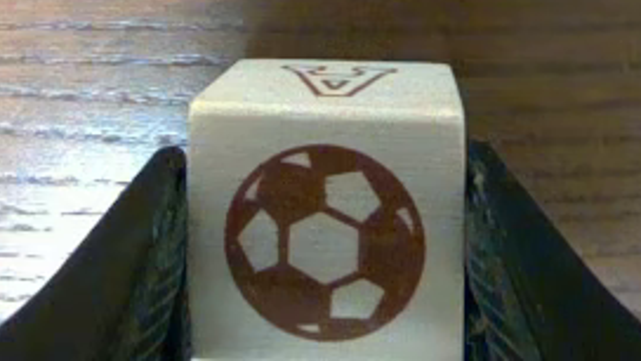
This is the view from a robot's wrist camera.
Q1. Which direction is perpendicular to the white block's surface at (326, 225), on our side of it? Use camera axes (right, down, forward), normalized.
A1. [-0.05, 0.28, -0.96]

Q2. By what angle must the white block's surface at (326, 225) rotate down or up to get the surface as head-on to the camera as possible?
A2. turn it up by 19 degrees

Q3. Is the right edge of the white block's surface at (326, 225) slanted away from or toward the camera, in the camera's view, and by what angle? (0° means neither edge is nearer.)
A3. toward by 3 degrees

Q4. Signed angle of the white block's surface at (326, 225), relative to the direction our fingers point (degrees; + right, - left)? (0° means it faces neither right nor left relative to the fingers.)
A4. -4

